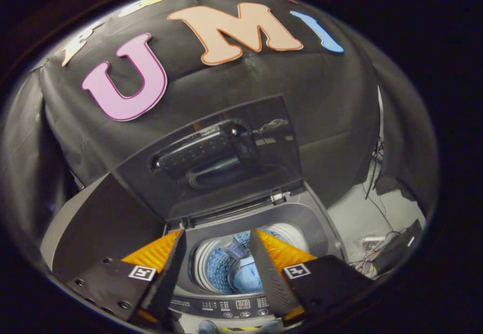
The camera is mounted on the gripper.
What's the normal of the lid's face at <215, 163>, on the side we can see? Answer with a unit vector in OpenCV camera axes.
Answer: x=0.12, y=0.50, z=-0.86
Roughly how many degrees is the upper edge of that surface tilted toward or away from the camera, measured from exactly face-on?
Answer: Toward the camera by 28°
